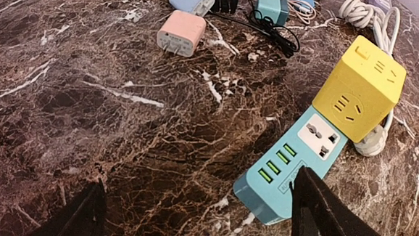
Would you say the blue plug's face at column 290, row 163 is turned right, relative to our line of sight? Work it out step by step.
Normal (right, down, forward): x=0.18, y=-0.50, z=-0.85
Result: Yes

